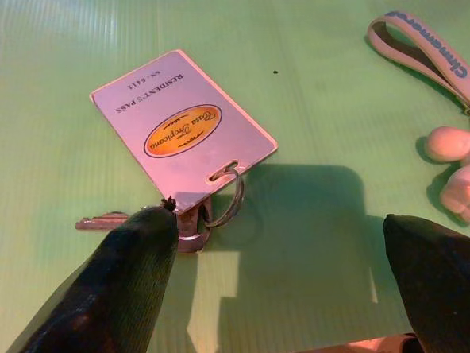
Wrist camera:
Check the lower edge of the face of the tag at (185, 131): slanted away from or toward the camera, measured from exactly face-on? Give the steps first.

Normal (right, down, forward): x=-0.07, y=-0.48, z=-0.88
Result: Toward.

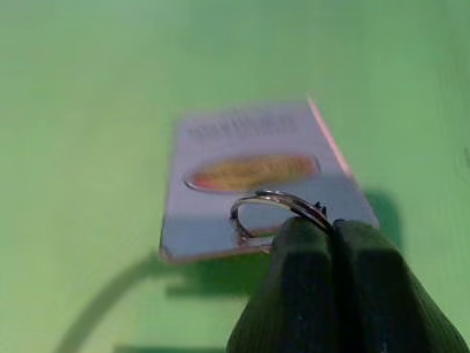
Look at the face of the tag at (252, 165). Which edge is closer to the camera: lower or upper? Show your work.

Normal (right, down, forward): x=-0.09, y=-0.58, z=-0.81
Result: Lower.

